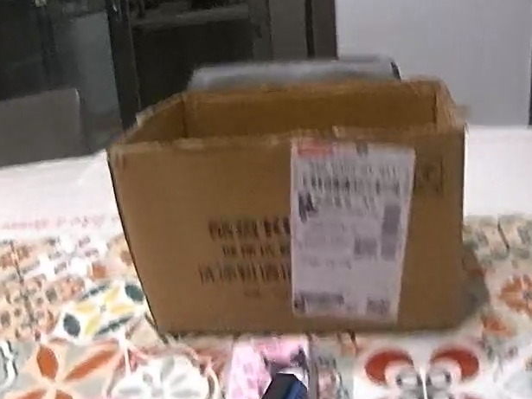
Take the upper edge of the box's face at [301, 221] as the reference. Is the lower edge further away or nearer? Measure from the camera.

further away

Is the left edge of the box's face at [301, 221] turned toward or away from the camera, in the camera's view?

away

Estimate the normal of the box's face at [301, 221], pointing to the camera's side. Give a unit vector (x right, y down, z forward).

(-0.20, 0.43, -0.88)

